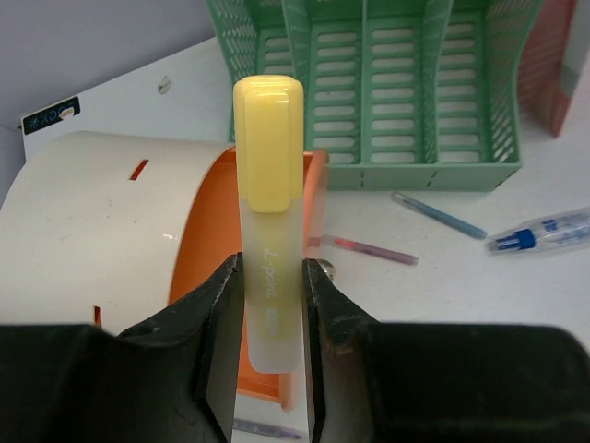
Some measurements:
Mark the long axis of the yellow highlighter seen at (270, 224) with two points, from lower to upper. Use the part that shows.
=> (274, 372) and (266, 75)
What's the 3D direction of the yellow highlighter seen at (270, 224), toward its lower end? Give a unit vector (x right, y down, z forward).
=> [0.00, 0.93, 0.37]
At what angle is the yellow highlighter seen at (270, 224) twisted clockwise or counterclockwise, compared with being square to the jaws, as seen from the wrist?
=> 0°
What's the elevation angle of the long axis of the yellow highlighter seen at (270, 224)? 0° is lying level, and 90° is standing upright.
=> 33°
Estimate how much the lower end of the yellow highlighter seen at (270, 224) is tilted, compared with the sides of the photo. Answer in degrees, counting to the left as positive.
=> -1
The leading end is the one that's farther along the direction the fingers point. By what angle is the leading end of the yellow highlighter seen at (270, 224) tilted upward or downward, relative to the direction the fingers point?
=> 62° up
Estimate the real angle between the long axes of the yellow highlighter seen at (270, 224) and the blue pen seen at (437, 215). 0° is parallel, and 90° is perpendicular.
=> 72°
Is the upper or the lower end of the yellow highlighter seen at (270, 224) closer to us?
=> Upper
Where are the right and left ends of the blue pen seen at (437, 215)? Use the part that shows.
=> (485, 237) and (393, 194)
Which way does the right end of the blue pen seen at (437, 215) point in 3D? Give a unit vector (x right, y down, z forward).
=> [0.85, 0.45, -0.27]
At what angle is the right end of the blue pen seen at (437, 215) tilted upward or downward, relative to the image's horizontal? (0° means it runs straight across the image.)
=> 25° down
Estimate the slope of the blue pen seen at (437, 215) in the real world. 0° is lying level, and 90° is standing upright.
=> 1°
